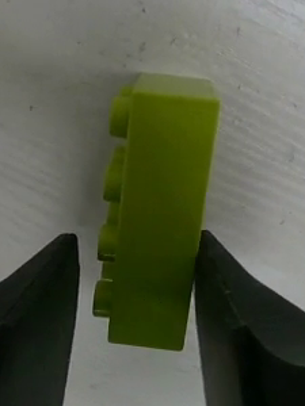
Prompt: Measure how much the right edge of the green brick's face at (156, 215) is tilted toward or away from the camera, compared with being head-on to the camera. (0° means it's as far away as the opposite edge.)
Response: 7° toward.

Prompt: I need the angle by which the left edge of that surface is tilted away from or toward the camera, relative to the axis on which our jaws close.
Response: 7° away.

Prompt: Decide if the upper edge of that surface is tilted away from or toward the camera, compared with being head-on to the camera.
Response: Toward.

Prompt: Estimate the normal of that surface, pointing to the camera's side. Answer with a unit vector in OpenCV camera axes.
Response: [-0.12, 0.35, -0.93]

